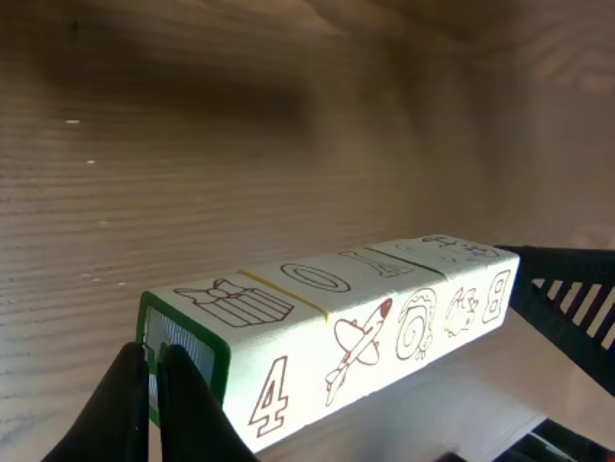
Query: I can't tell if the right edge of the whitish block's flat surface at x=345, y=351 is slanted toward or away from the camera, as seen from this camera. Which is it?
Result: Away
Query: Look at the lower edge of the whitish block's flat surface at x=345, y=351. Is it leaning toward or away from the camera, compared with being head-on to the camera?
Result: Away
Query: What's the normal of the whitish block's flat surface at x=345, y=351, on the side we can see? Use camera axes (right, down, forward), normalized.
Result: x=0.78, y=0.25, z=-0.58
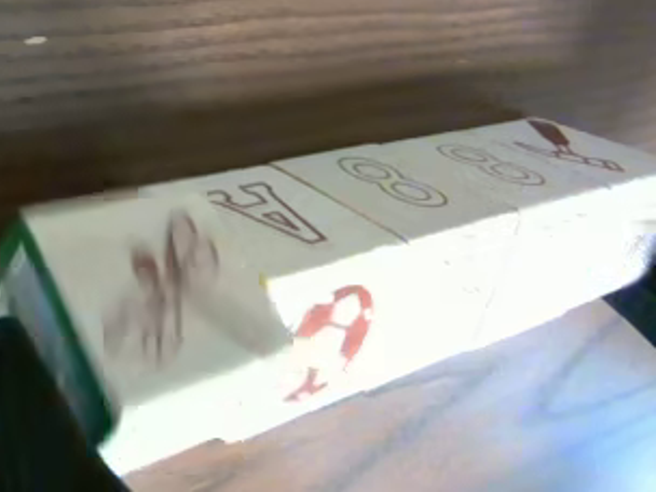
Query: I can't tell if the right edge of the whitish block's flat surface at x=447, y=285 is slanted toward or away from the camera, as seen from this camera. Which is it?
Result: Away
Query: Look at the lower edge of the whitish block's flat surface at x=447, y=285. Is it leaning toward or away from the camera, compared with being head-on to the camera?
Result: Away
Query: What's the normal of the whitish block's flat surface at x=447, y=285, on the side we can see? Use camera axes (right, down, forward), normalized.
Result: x=0.76, y=0.39, z=-0.51
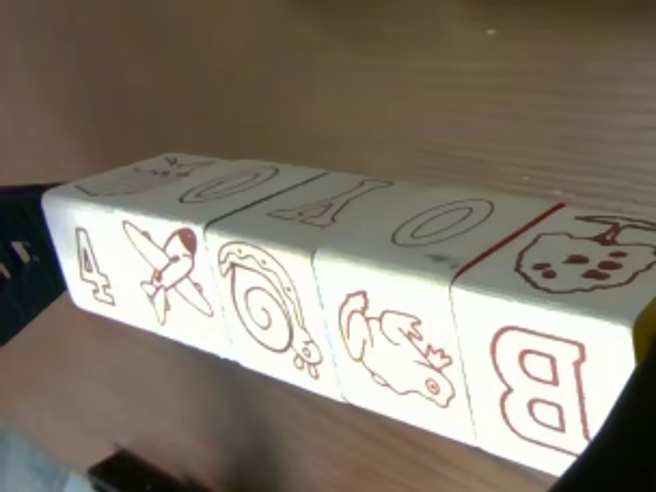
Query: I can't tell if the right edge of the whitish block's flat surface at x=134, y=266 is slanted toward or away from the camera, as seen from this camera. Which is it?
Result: Toward
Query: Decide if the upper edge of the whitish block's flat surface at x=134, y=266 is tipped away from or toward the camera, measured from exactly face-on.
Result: Toward
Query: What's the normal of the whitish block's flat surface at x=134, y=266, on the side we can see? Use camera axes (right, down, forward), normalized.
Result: x=-0.76, y=0.36, z=-0.53
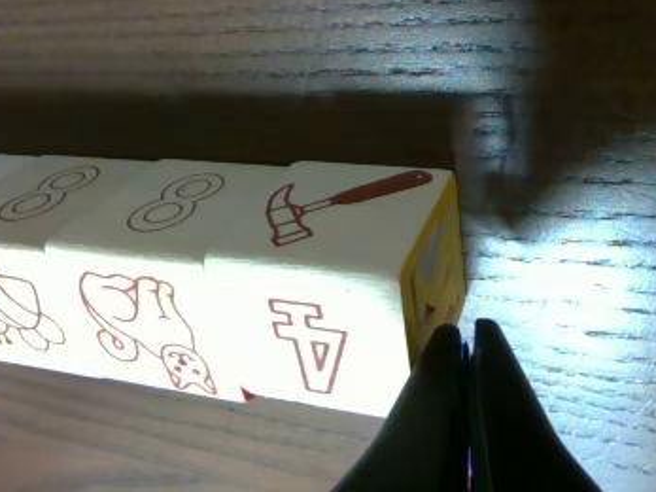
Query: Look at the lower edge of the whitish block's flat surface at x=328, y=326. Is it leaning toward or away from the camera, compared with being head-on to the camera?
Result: Away
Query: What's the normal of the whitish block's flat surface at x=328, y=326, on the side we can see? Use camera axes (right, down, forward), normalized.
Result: x=-0.39, y=0.53, z=-0.76
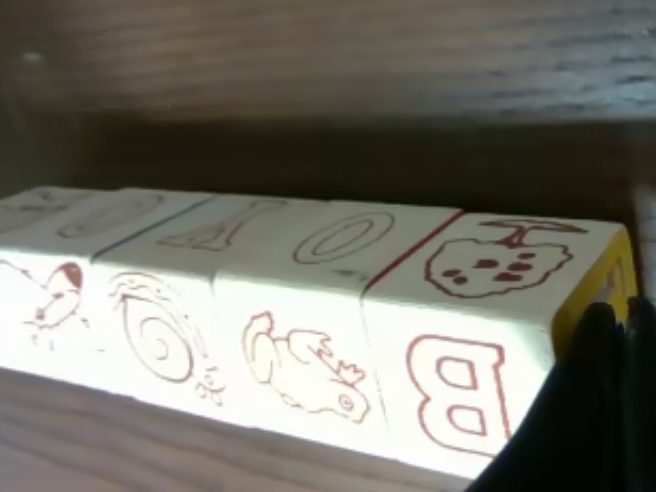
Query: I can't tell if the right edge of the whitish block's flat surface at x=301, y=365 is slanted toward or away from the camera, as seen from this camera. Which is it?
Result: Toward
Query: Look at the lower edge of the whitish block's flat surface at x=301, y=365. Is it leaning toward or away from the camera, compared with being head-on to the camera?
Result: Away
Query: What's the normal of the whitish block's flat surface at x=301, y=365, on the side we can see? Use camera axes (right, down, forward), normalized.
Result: x=-0.63, y=0.42, z=-0.65
